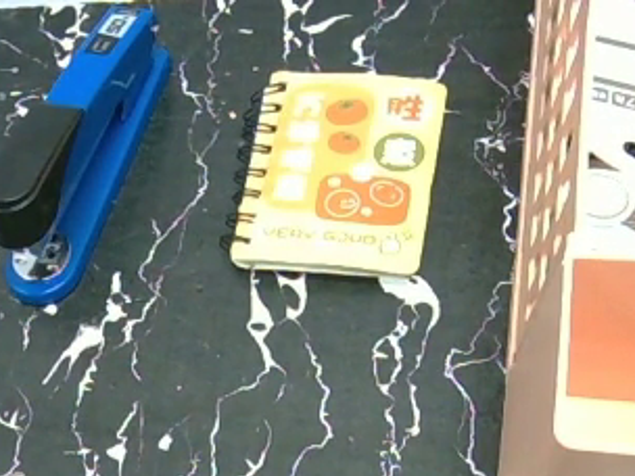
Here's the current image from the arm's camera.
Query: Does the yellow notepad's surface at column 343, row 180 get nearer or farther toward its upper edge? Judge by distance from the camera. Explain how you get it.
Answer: Normal (right, down, forward): [0.01, -0.59, -0.81]
Result: farther
